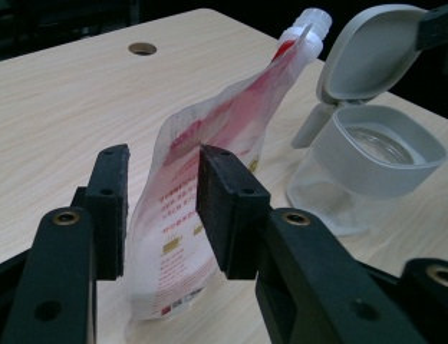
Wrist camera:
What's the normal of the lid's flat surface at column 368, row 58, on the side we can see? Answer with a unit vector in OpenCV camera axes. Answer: [0.32, 0.69, -0.66]
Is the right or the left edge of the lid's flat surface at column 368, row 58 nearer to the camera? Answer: left
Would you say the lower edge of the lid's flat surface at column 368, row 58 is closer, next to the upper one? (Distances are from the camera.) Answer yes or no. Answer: no
